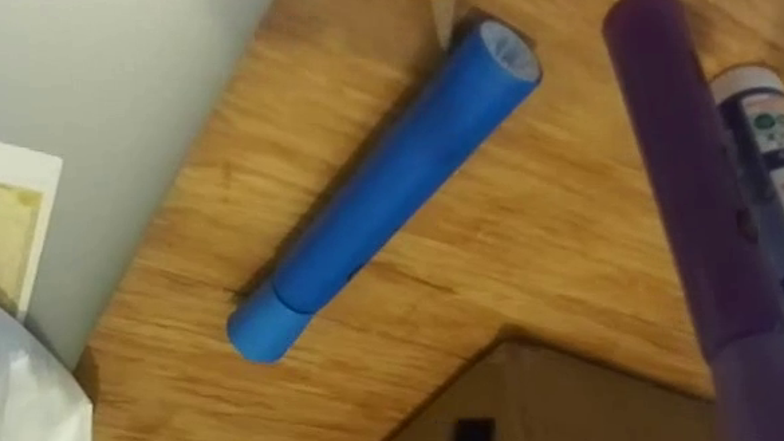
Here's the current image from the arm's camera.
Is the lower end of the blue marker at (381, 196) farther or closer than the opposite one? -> farther
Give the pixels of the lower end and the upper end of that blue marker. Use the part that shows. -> (240, 354) and (522, 38)
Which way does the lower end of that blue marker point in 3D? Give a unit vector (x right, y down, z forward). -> [-0.55, 0.60, 0.58]
